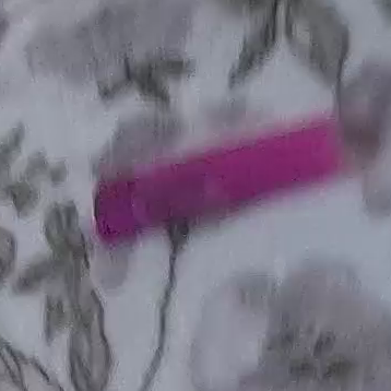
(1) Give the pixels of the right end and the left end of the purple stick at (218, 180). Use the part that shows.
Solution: (346, 148) and (92, 216)
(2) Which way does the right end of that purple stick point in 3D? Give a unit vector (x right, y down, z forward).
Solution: [0.93, -0.24, -0.26]
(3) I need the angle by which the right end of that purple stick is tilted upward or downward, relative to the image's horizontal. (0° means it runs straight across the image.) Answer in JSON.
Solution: {"direction": "up", "degrees": 15}
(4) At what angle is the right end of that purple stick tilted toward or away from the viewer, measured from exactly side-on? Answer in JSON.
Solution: {"direction": "toward", "degrees": 14}
